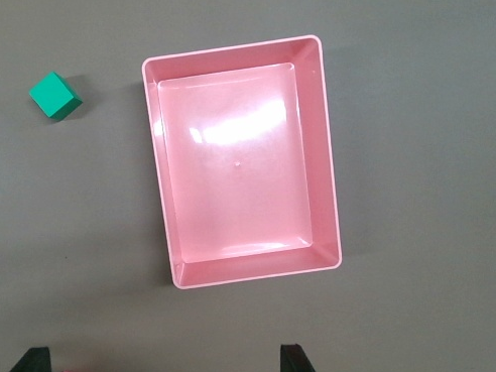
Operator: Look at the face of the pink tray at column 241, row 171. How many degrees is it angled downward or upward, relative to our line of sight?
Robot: 2 degrees down
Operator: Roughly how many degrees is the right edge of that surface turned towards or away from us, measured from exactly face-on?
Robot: 6 degrees away
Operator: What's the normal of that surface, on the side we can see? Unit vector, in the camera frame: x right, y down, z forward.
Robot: (0.13, 0.07, -0.99)
